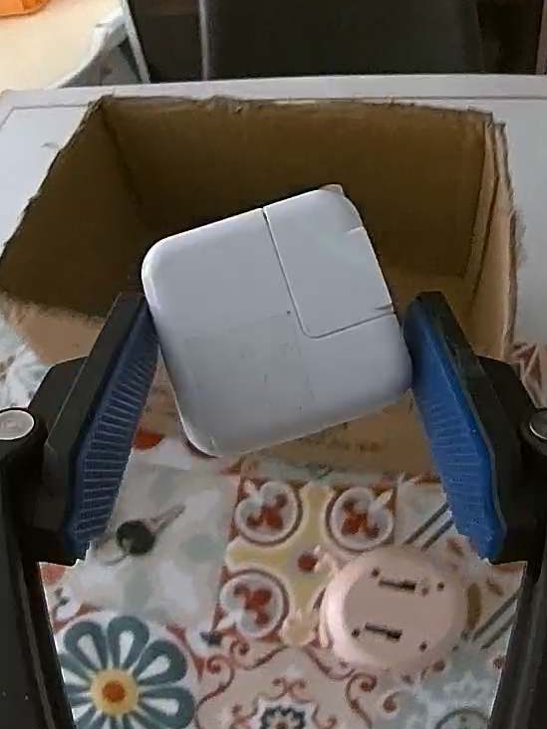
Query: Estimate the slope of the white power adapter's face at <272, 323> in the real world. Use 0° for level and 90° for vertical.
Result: 28°.
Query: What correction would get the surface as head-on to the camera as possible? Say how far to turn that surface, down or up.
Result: Turn it down by 4°.
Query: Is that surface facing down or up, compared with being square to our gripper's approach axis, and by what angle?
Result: Up by 35°.
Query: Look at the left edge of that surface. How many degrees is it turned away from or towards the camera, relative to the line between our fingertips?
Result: Away from the camera by 5°.
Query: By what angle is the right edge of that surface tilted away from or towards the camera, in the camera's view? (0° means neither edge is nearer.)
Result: Towards the camera by 6°.
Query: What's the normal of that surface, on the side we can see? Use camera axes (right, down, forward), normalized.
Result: [-0.10, 0.00, -1.00]
